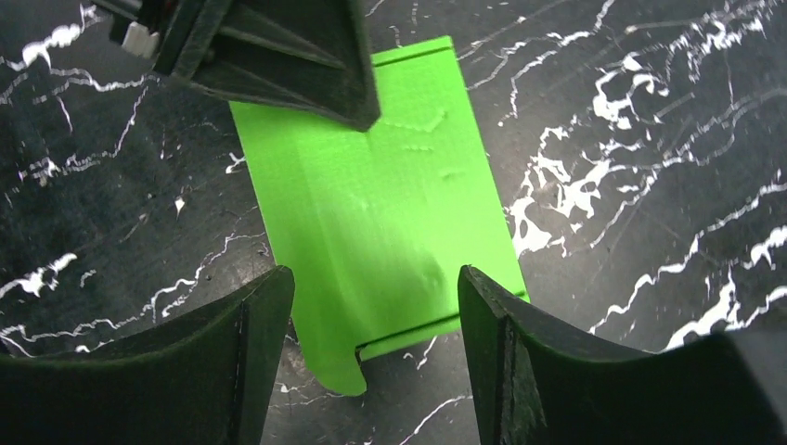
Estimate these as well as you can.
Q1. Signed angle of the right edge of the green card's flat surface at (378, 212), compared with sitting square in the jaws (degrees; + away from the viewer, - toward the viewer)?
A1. 3

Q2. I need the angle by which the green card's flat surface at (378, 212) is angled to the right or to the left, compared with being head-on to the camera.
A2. 2 deg right

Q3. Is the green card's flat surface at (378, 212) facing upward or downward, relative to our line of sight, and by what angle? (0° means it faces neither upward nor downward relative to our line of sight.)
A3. 4 deg up

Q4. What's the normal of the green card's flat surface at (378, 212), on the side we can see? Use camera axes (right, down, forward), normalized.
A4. [0.07, -0.05, -1.00]

